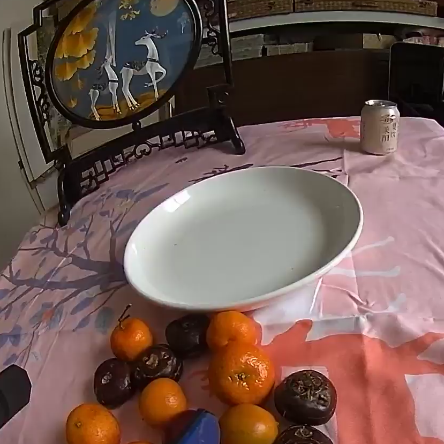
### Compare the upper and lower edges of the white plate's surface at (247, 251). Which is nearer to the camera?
The lower edge.

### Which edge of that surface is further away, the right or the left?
The left edge.

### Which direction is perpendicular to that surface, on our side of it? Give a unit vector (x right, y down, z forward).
x=-0.24, y=-0.83, z=-0.50

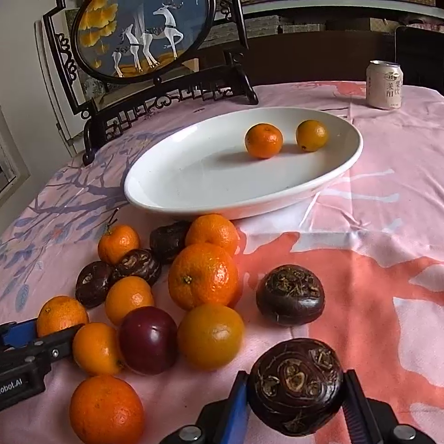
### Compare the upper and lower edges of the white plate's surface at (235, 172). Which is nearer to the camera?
The lower edge.

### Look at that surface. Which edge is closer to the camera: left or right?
The right edge.

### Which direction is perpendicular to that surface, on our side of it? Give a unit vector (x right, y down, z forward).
x=-0.27, y=-0.76, z=-0.60

